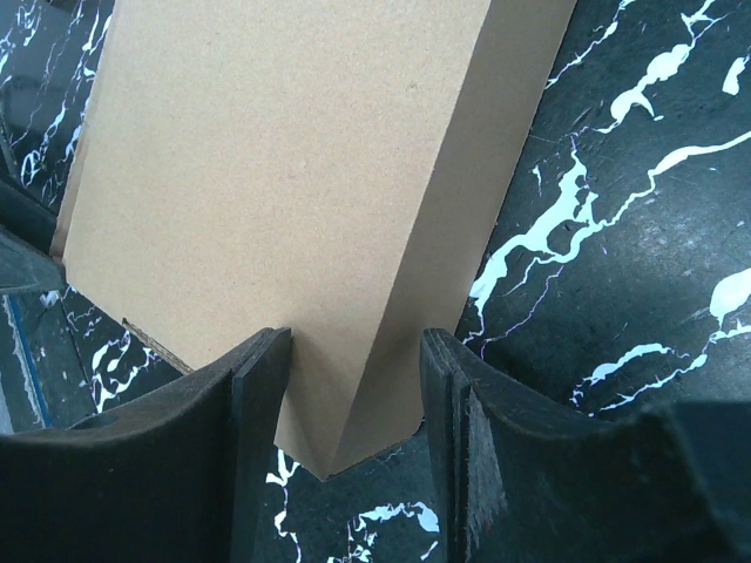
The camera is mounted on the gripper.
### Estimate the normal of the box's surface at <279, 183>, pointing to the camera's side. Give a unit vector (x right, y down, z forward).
[-0.52, -0.04, -0.86]

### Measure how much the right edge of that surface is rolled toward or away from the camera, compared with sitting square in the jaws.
Toward by 33°

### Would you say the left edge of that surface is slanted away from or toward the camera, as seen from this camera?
Away

